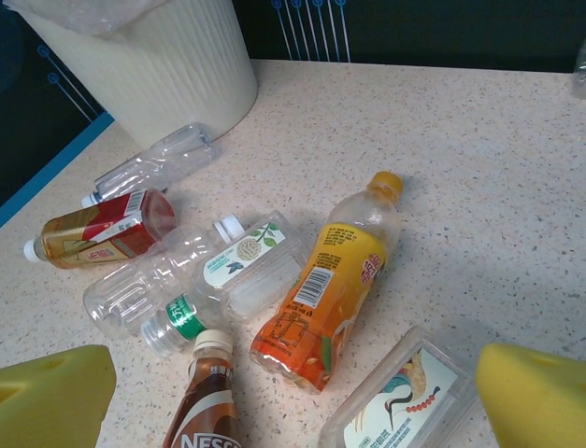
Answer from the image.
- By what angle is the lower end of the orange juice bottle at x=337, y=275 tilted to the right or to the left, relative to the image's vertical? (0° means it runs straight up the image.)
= Left by 28°
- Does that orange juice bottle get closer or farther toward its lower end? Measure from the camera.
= Closer
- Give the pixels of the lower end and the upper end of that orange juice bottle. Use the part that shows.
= x=282, y=379 and x=391, y=173
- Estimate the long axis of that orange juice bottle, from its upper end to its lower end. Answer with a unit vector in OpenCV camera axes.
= (-0.48, 0.75, -0.45)
